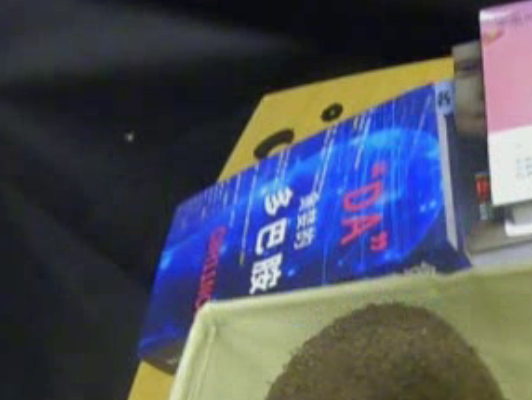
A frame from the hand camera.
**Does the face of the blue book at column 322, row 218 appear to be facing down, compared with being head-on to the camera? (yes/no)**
no

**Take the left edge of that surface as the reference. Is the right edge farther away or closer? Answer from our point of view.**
closer

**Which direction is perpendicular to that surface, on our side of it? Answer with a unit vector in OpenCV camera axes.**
[-0.62, -0.59, -0.51]

